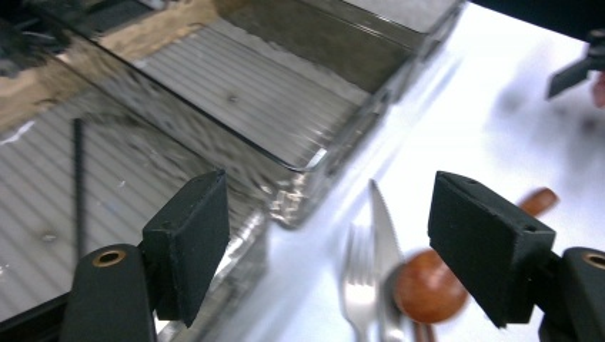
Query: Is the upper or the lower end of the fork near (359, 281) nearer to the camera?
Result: the lower end
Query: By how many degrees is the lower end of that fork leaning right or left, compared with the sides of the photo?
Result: 0°
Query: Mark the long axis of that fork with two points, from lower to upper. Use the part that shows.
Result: (359, 340) and (360, 227)
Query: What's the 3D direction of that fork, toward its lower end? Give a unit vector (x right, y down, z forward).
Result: x=-0.11, y=0.79, z=-0.60
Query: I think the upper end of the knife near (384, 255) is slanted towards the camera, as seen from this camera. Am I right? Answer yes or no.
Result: no
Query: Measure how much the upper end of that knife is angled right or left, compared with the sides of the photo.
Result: left by 4°
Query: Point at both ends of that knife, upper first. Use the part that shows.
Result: (378, 179) and (390, 341)
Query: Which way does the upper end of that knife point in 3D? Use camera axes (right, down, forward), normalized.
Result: x=0.09, y=-0.80, z=0.60
